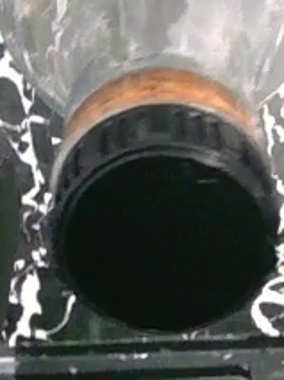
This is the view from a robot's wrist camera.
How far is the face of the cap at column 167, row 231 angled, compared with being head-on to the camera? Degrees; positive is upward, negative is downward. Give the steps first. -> Normal (right, down, forward): [-0.03, 0.40, -0.92]
Result: -27
